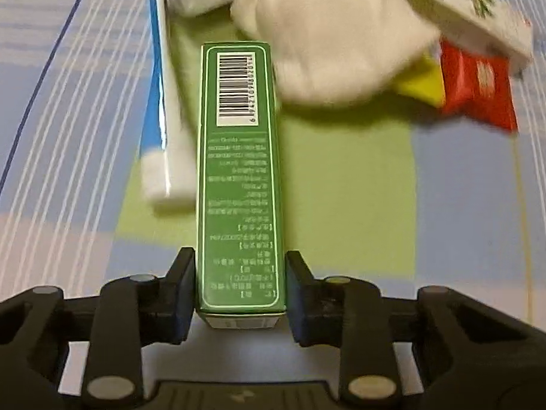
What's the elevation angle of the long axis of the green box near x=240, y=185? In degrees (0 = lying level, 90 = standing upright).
9°

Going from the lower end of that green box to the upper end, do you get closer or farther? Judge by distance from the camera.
farther

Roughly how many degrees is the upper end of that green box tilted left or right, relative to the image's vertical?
2° left

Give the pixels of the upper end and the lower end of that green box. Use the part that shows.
x=235, y=42 and x=245, y=328

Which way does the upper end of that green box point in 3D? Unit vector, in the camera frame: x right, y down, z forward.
[-0.07, -0.90, 0.44]

